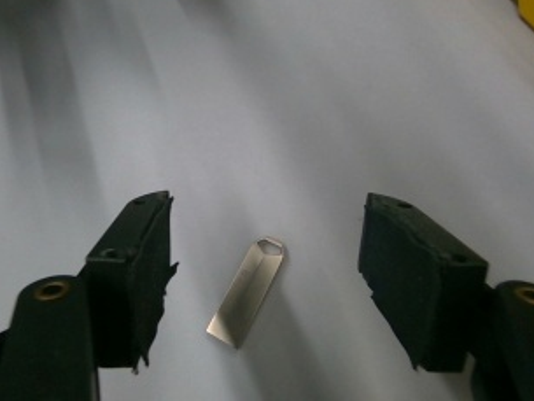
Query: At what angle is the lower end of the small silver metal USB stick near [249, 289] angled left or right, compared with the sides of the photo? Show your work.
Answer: Ends: lower [224, 343]; upper [273, 238]
Result: Left by 25 degrees.
